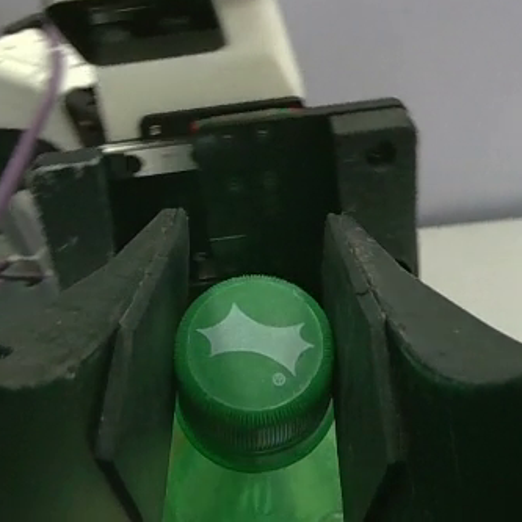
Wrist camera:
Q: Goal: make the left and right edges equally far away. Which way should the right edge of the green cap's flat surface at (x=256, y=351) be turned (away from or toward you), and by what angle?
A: 0°
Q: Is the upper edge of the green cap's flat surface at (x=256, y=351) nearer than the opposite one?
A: nope
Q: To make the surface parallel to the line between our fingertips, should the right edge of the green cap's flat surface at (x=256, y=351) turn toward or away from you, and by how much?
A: turn it 1° toward me
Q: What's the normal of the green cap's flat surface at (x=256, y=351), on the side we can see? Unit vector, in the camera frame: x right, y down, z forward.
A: x=0.01, y=-0.50, z=-0.87
